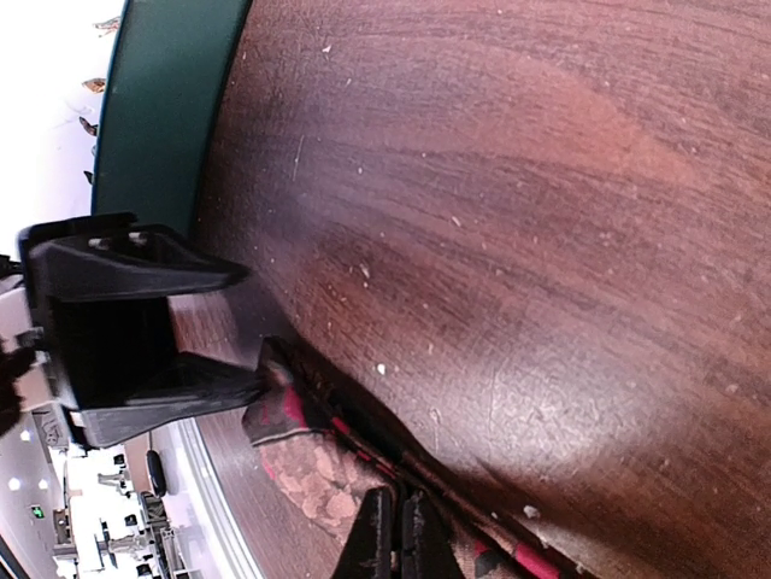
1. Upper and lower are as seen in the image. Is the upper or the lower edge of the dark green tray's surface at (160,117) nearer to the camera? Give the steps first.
Normal (right, down, forward): (0.61, 0.56, -0.56)
Result: the upper edge
